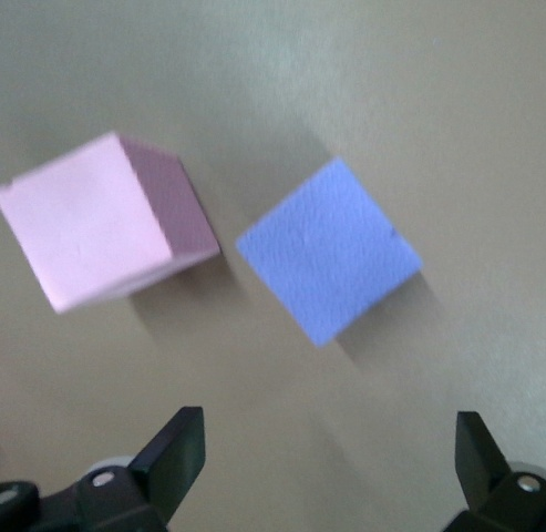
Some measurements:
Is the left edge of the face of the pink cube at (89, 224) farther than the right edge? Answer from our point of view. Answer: yes
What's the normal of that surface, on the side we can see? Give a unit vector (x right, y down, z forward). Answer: [-0.23, 0.07, -0.97]
